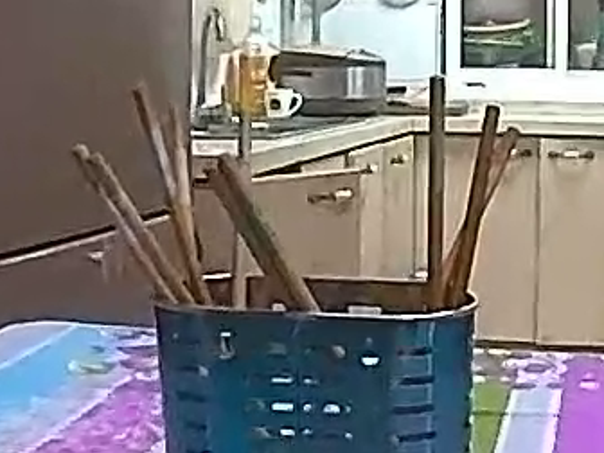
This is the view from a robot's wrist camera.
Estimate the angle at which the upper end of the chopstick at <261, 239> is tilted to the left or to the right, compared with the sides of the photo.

32° left.

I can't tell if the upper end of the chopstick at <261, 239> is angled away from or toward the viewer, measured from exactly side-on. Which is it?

Toward.

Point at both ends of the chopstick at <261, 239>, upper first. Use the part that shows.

<213, 160> and <309, 316>

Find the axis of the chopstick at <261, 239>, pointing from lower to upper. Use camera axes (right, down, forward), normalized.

[-0.48, -0.80, -0.37]

